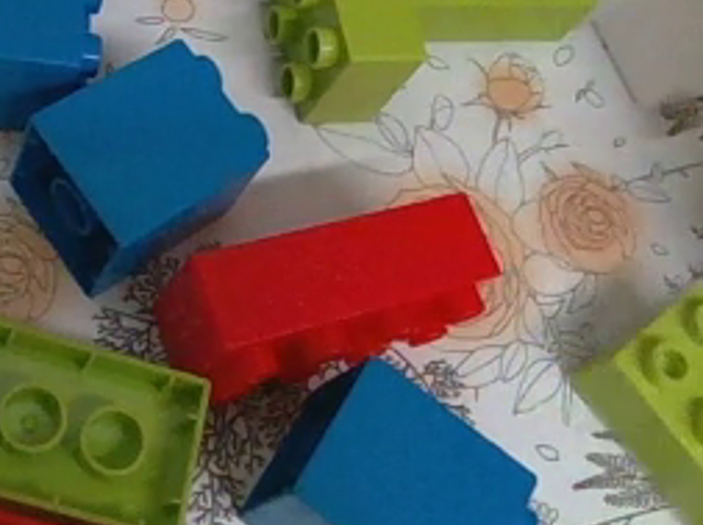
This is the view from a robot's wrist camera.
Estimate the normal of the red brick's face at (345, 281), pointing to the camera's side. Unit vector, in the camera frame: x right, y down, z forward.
(0.40, -0.32, -0.86)
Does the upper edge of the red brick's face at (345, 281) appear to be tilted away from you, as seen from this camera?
Yes
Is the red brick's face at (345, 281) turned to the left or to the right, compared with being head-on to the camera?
Right
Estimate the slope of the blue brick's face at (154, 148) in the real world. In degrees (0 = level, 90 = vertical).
1°
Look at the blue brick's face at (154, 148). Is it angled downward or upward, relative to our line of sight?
Up
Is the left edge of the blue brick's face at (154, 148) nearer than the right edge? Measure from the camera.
Yes
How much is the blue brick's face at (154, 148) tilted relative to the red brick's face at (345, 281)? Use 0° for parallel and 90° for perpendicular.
1°
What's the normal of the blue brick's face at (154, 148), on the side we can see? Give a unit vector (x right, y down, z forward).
(0.40, -0.33, -0.85)
